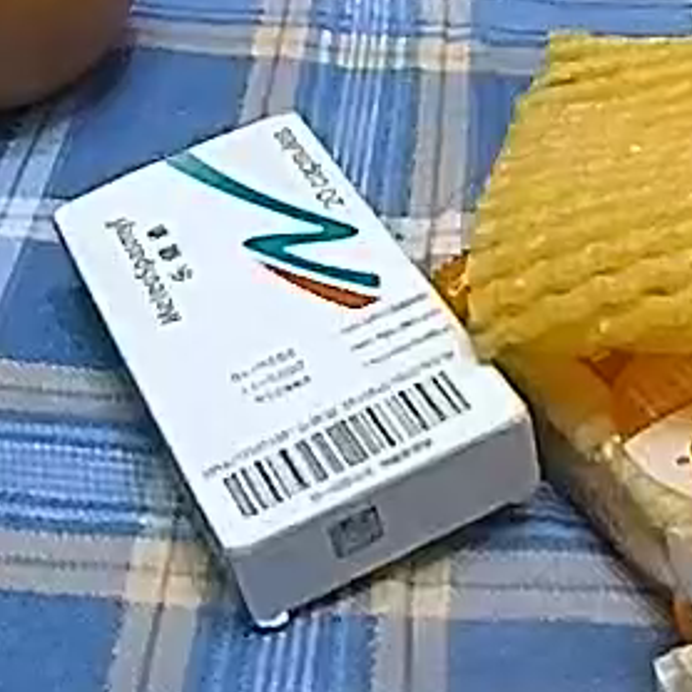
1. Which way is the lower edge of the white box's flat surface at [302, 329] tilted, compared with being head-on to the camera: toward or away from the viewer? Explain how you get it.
Normal (right, down, forward): (-0.17, -0.68, -0.72)
Result: Toward the viewer
